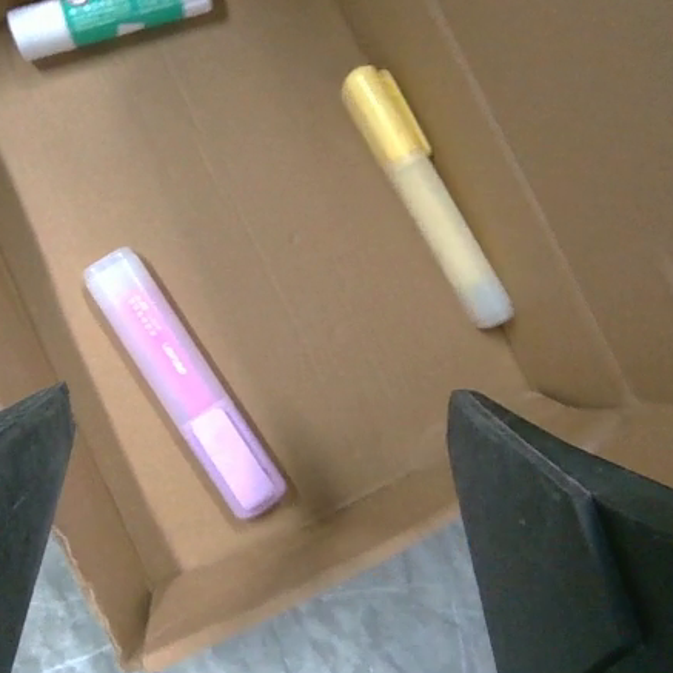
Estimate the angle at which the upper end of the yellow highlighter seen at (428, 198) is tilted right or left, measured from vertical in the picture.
left by 29°
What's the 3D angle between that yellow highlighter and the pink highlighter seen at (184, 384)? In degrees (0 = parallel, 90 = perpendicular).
6°
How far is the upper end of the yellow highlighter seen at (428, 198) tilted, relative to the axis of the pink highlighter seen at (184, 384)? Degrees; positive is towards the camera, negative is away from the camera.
0
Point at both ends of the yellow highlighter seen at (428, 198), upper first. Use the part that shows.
(355, 69) and (498, 325)
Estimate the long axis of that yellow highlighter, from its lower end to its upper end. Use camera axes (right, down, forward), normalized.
[-0.48, -0.88, -0.02]
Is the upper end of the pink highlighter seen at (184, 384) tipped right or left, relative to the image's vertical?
left
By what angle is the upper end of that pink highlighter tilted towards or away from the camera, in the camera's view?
away from the camera by 4°
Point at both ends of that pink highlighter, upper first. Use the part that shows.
(101, 258) and (267, 510)
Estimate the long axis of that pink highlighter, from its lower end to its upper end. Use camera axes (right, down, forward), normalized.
[-0.56, -0.83, 0.00]
